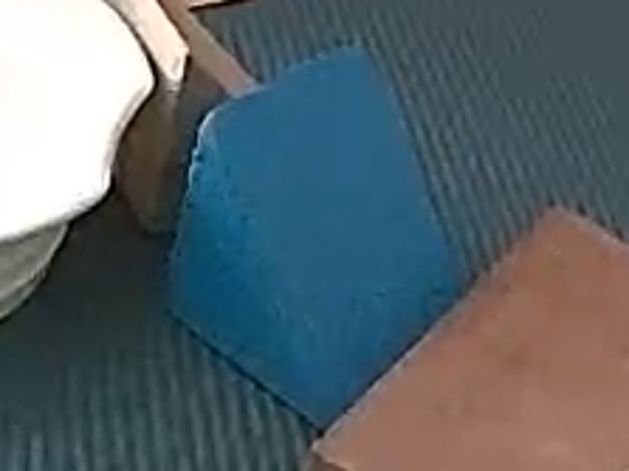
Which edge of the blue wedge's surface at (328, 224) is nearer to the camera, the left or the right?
left
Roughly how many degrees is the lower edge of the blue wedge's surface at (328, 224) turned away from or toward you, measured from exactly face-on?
13° toward
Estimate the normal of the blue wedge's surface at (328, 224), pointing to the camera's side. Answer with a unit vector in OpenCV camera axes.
x=0.63, y=-0.17, z=-0.76
